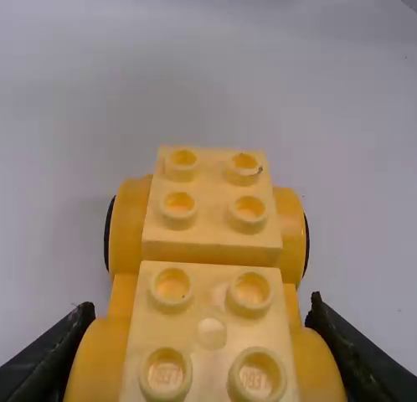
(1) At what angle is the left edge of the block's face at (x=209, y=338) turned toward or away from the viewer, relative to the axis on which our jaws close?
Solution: 2 degrees toward
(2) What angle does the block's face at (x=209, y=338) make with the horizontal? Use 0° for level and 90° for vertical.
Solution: 3 degrees
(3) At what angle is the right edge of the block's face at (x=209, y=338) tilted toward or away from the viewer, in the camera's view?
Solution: 4 degrees away
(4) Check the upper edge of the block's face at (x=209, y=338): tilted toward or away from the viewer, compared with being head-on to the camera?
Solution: away
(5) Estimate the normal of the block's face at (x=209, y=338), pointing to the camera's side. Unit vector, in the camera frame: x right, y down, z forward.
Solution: x=0.07, y=-0.66, z=-0.75
